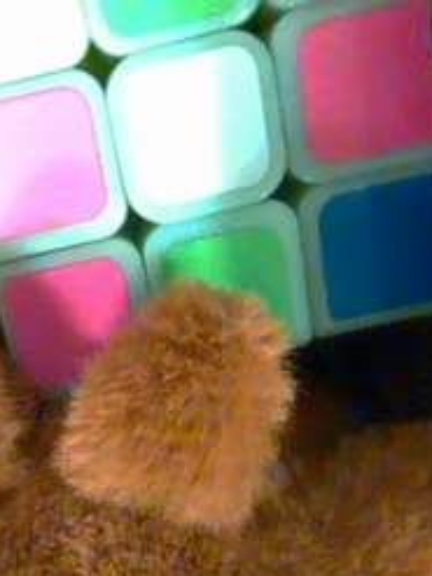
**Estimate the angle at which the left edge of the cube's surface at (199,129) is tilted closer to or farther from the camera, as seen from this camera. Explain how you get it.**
Normal (right, down, forward): [0.09, 0.16, -0.98]
Result: 4° closer to the camera

